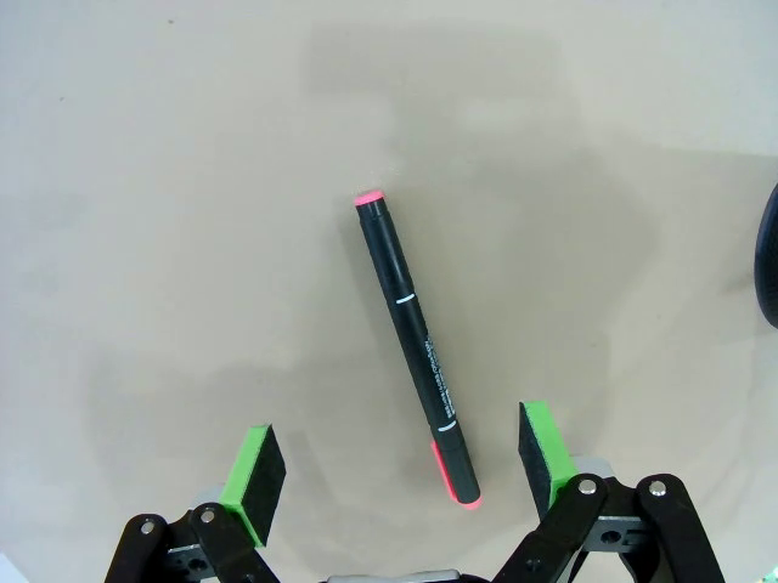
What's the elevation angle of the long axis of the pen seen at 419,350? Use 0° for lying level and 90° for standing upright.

0°

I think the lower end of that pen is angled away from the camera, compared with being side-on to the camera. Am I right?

Yes

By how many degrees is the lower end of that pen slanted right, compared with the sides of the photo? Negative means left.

18

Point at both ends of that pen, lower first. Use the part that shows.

470,509 and 367,192

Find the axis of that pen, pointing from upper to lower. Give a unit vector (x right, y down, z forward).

(0.30, 0.90, 0.31)

